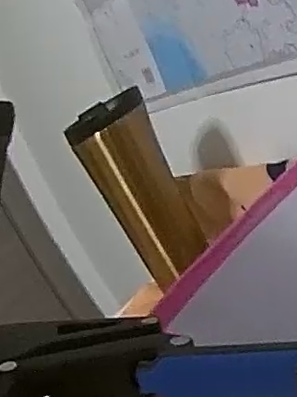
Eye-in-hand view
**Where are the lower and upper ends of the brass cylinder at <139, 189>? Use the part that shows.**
<188, 273> and <96, 103>

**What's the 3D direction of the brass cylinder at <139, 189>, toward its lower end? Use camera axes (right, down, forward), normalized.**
(0.50, 0.81, 0.31)

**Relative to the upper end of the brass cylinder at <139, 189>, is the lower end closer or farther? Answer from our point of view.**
farther

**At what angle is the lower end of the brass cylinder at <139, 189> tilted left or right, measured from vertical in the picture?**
28° right

